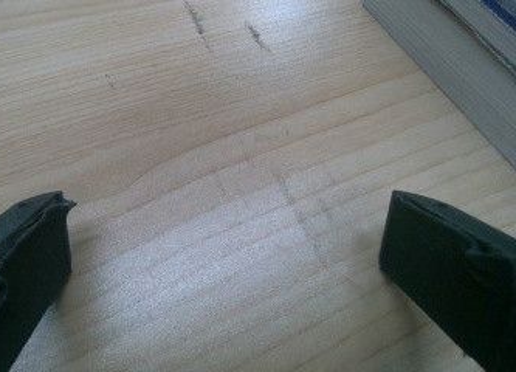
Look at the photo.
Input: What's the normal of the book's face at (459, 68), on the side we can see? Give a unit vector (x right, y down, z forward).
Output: (-0.89, 0.32, -0.33)
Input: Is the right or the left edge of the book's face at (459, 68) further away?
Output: Left.
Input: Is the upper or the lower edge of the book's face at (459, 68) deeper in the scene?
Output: Lower.
